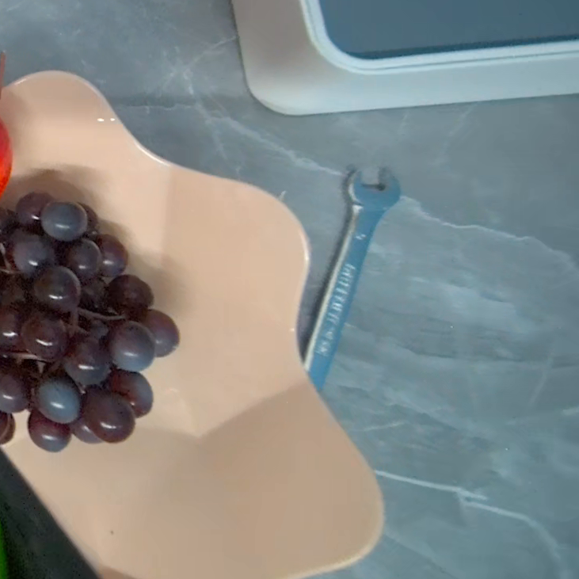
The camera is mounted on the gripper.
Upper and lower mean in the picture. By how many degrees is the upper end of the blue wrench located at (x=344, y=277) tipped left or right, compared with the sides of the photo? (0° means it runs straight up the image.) Right by 18 degrees.
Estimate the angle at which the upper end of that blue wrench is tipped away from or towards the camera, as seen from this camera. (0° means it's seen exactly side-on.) Away by 10 degrees.
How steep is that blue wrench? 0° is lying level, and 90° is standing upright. 2 degrees.
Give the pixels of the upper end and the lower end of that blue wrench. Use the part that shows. (x=380, y=167) and (x=308, y=385)
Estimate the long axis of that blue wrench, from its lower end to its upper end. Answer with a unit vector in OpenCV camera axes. [0.31, -0.94, 0.13]
